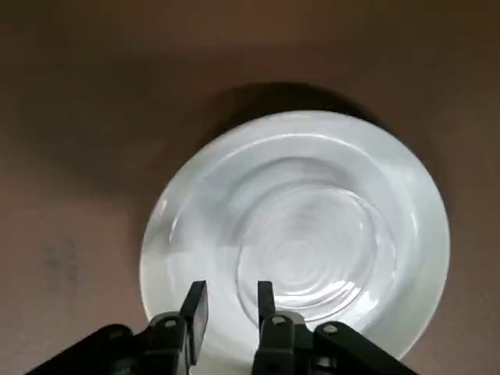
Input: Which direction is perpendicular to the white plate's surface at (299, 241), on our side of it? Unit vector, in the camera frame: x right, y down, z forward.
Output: [0.13, 0.22, -0.97]
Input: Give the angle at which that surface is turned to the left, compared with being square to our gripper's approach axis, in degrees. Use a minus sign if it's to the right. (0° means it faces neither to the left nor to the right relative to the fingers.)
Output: -8
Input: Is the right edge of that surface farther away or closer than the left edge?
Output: Farther away.
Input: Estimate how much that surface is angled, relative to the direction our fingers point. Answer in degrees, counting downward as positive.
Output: 7
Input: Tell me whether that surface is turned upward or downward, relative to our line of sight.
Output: Downward.
